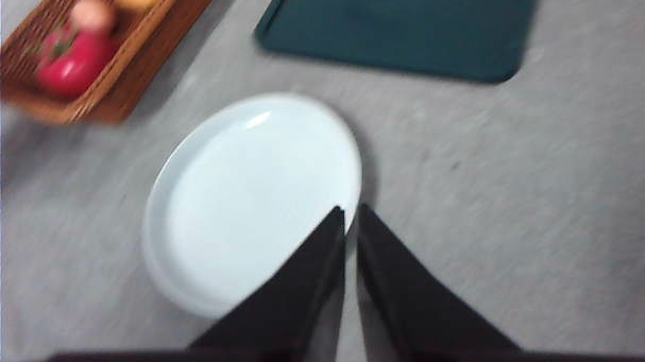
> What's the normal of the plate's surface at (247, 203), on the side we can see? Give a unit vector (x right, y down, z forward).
x=-0.33, y=-0.40, z=-0.86
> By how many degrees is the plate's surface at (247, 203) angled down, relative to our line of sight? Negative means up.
-24
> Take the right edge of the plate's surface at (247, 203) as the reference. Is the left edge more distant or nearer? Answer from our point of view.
more distant
